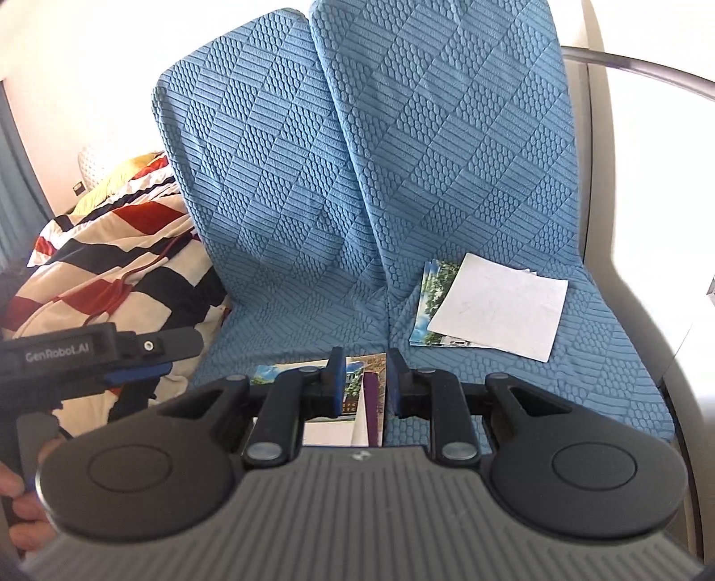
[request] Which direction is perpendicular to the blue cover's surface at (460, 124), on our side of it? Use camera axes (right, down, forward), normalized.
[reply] x=-0.12, y=0.56, z=-0.82
